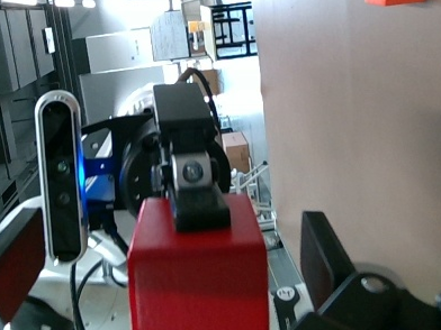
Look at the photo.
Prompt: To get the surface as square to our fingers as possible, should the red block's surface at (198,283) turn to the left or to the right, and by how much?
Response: Turn it left by 1 degree

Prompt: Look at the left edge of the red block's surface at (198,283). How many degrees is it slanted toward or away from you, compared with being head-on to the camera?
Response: Toward by 1 degree

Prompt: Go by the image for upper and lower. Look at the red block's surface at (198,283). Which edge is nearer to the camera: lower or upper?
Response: Upper

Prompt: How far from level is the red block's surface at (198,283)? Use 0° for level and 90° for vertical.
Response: 87 degrees

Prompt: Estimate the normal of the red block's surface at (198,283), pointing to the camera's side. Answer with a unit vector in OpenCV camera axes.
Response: x=0.06, y=0.22, z=-0.97

